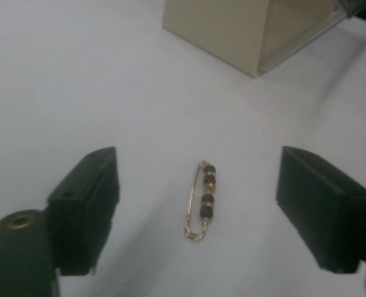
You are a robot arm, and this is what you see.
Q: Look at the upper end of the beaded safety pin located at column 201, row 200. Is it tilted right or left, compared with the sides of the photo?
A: Right
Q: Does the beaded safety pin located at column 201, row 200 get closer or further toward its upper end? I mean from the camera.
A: Further
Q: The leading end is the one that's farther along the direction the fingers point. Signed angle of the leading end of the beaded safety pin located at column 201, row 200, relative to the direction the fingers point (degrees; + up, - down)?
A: 30
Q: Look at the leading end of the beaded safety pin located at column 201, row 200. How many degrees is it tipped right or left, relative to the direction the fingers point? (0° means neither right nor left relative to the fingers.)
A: Right by 15 deg
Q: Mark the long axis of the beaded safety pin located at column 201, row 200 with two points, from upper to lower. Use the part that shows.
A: column 209, row 161 and column 193, row 240
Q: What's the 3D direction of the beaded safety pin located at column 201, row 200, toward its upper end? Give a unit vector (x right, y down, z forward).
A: [0.21, -0.72, 0.66]
